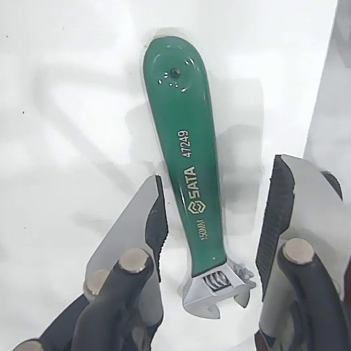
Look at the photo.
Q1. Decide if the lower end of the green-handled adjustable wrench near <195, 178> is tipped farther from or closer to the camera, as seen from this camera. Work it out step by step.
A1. Ends: lower <223, 316>; upper <165, 36>
Axis, upper to lower (right, down, forward): [0.20, 0.81, 0.55]
Result: farther from the camera

